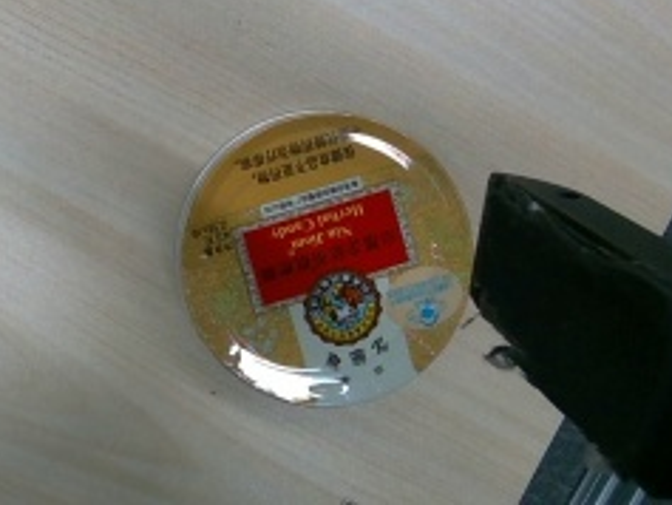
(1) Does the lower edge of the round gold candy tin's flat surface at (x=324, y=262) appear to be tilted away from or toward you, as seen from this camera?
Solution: Away from me.
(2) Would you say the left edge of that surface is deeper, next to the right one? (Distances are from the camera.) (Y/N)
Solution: N
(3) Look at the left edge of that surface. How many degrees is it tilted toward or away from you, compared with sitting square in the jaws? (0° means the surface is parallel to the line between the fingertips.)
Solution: 2 deg toward me.
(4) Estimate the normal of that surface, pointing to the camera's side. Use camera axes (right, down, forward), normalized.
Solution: x=0.30, y=0.15, z=-0.94
